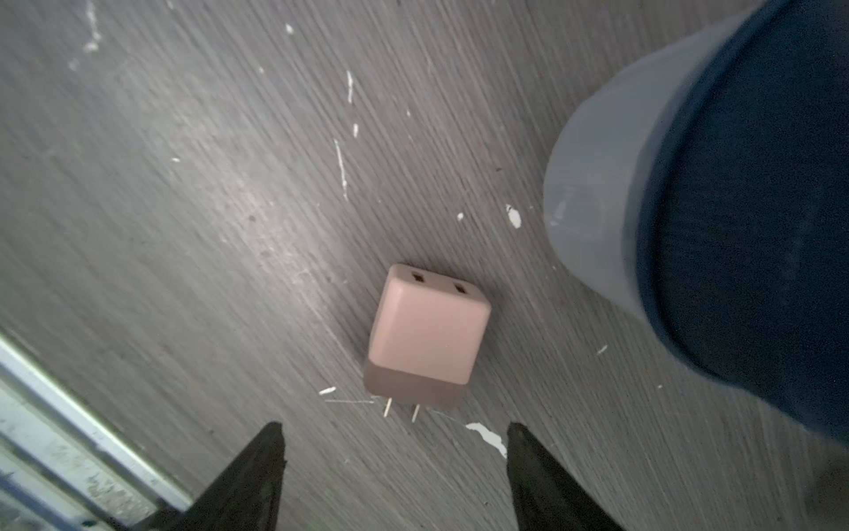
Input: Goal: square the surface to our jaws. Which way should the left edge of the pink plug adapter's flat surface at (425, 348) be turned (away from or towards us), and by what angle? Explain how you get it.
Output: Normal (right, down, forward): (0.12, 0.25, -0.96)
Line between the fingertips: (1.00, 0.01, 0.05)
Result: turn it away from us by 5 degrees
